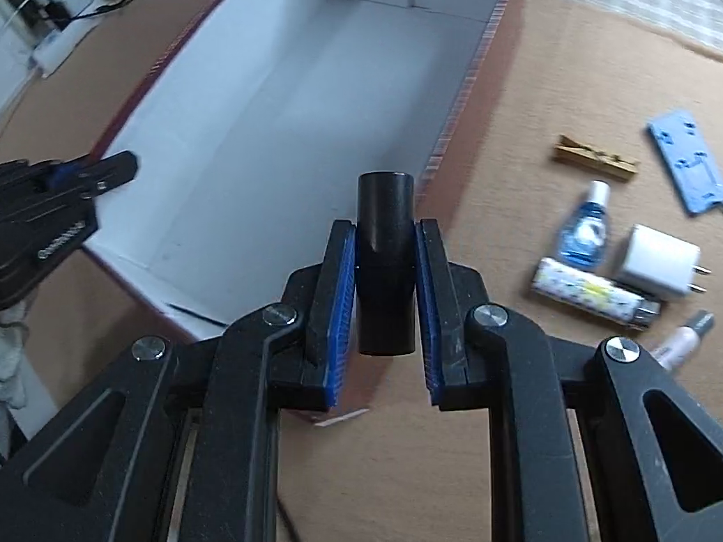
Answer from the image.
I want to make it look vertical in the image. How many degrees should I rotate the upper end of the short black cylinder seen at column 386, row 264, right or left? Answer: 0°
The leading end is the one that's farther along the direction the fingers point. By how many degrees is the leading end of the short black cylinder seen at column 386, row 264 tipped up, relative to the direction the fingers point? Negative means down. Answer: 58
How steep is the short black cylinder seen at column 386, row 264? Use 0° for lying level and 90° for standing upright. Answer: 17°
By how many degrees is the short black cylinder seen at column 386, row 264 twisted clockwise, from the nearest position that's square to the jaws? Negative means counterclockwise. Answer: 0
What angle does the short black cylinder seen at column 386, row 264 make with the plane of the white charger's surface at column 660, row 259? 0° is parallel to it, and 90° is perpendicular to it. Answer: 16°
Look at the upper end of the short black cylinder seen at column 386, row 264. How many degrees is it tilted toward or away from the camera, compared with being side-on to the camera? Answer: toward the camera by 2°
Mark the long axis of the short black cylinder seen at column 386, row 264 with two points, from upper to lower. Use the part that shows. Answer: column 387, row 171 and column 386, row 356
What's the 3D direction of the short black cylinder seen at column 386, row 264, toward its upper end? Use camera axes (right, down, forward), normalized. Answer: x=0.01, y=-1.00, z=-0.04
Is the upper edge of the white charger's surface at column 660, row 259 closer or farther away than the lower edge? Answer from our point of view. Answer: farther away
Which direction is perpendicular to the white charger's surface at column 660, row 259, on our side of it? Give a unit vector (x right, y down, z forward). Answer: x=-0.20, y=-0.24, z=-0.95
